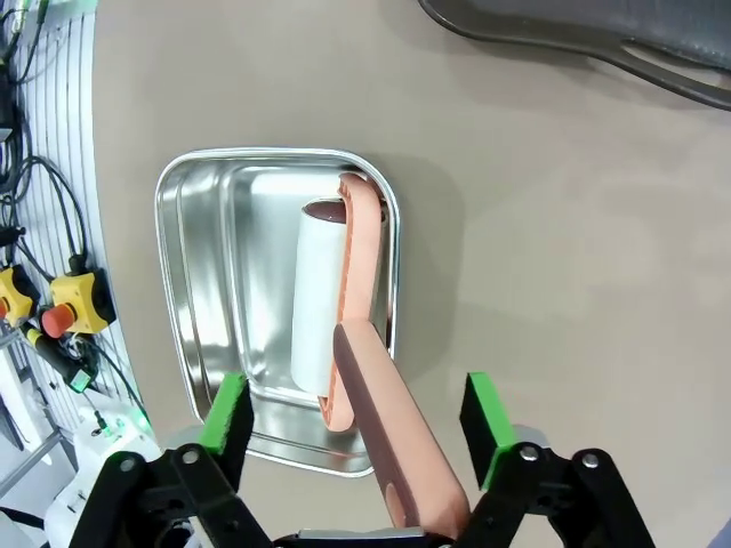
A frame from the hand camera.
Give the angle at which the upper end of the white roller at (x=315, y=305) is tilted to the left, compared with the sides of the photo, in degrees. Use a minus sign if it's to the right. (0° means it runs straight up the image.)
-4

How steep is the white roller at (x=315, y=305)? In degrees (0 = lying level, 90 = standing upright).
0 degrees

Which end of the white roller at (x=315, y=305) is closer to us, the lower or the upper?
The upper end

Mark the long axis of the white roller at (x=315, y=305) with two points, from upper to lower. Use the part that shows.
(x=323, y=214) and (x=310, y=396)

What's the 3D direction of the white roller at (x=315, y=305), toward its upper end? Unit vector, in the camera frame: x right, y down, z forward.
(0.12, -0.92, -0.37)

